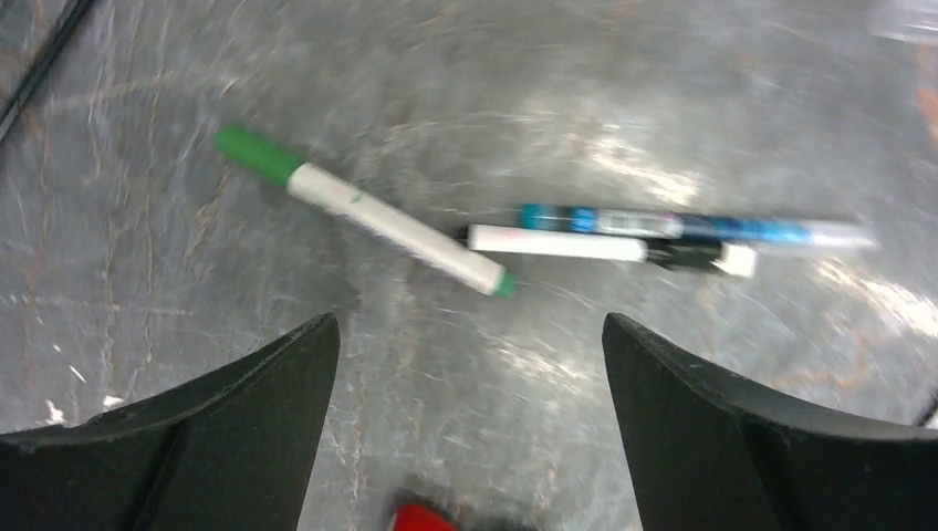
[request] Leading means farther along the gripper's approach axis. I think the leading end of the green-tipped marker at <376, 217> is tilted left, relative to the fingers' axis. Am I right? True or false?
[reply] True.
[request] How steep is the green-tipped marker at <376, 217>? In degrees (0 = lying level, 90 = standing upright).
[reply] 1°.
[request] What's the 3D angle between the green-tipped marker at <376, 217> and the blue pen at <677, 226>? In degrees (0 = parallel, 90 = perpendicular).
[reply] 26°.
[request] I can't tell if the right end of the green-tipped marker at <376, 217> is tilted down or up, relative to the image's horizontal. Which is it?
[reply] Down.
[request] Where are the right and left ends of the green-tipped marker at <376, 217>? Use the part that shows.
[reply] <513, 291> and <217, 132>
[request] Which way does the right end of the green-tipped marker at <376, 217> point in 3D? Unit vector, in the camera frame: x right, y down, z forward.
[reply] [0.87, 0.47, 0.13]
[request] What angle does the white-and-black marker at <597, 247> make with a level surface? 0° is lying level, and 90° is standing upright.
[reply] 1°.
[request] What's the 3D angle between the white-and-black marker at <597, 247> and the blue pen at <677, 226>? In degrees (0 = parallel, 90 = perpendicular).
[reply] 2°.
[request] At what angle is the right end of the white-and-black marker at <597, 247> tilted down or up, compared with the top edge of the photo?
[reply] 5° down.
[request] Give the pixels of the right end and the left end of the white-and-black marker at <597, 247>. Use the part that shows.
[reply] <756, 261> and <458, 235>
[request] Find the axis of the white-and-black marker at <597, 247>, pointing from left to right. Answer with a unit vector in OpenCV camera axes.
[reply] [1.00, 0.09, 0.03]
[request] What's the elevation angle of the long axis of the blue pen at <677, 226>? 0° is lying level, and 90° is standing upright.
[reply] 0°.
